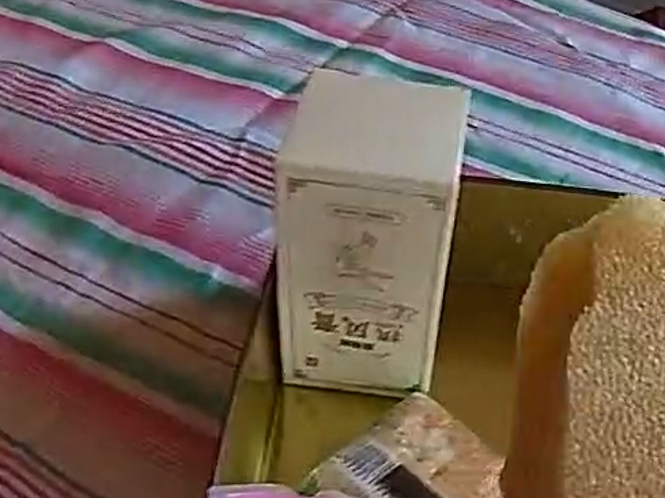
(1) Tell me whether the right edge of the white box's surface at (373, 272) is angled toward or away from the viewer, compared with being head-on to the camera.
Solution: Toward the viewer.
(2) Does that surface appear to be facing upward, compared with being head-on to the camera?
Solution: No.
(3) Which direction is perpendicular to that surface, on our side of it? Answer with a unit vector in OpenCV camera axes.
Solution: [-0.18, 0.66, -0.73]
